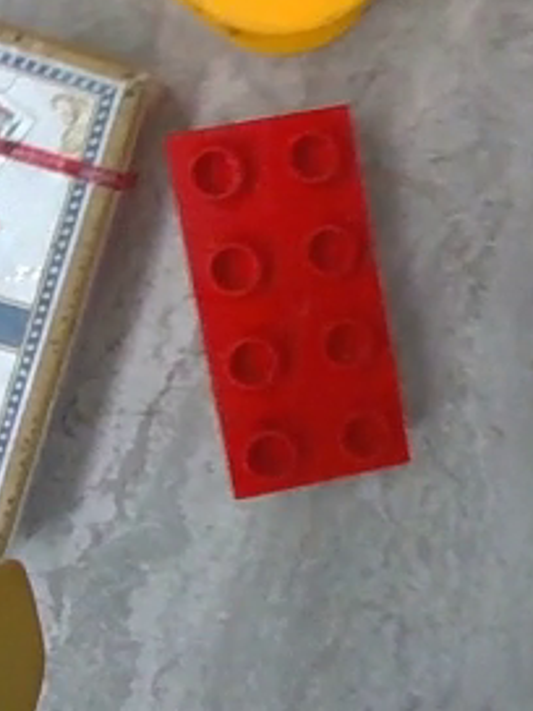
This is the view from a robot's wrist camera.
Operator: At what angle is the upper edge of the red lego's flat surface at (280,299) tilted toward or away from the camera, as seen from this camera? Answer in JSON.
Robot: {"direction": "toward", "degrees": 8}
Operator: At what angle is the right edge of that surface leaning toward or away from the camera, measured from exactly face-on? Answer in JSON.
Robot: {"direction": "away", "degrees": 1}
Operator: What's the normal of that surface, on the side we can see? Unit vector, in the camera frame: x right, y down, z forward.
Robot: x=0.00, y=0.19, z=-0.98
